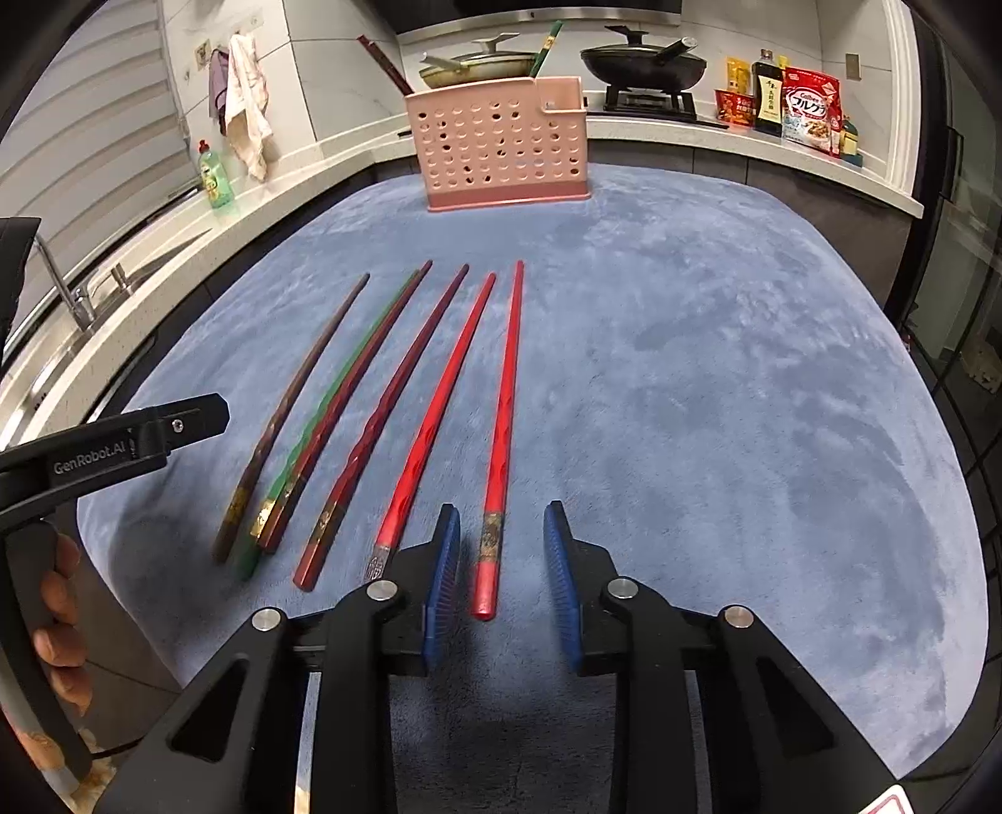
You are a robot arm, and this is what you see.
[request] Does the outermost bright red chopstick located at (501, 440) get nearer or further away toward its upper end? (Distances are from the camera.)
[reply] further away
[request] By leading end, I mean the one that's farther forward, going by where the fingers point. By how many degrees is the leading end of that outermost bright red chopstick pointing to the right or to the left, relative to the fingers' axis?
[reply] right by 6°
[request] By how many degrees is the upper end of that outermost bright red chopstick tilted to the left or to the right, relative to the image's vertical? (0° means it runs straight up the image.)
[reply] right by 6°
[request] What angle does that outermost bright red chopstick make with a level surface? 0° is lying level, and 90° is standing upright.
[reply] 1°
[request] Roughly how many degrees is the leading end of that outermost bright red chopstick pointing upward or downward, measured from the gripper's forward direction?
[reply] up by 35°
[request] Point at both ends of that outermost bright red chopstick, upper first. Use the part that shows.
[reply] (521, 260) and (482, 620)
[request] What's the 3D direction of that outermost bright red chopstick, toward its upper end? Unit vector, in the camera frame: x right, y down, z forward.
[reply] [0.09, -0.74, 0.67]
